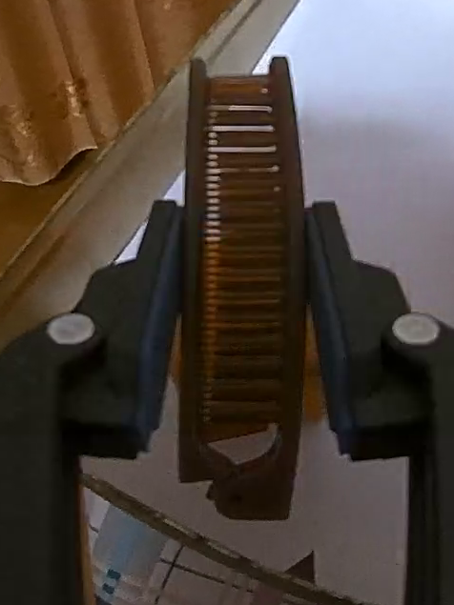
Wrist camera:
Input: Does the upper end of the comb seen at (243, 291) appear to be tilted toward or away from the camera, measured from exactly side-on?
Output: Away.
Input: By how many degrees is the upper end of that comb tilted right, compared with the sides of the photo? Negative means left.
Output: 1
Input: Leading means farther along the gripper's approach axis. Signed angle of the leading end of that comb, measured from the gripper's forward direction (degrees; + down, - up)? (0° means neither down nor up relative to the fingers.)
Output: -40
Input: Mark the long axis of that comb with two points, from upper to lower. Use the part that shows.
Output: (247, 58) and (239, 520)
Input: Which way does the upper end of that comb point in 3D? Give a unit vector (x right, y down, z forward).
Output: [0.03, -0.98, 0.22]
